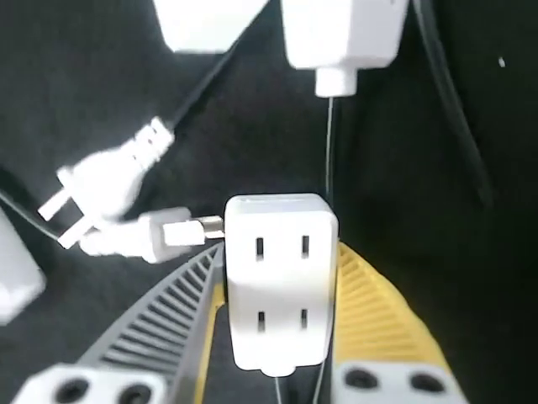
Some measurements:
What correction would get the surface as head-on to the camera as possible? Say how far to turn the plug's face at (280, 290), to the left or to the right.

turn it 3 deg to the left

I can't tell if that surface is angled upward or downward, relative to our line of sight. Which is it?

downward

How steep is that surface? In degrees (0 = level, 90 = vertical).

13 deg

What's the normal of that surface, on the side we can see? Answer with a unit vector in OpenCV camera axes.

x=0.02, y=0.26, z=-0.97

